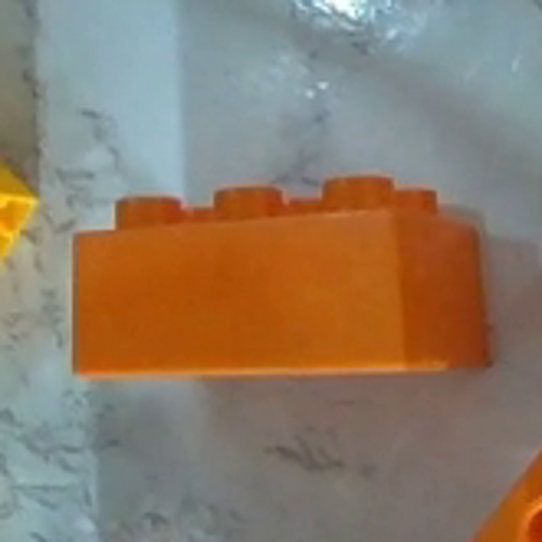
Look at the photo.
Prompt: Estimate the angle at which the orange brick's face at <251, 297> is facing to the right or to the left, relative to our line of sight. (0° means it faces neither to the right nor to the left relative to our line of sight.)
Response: To the left by 28°

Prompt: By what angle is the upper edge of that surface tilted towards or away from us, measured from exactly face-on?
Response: Away from us by 1°

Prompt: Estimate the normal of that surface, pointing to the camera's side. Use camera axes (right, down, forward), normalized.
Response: x=-0.45, y=-0.03, z=-0.89

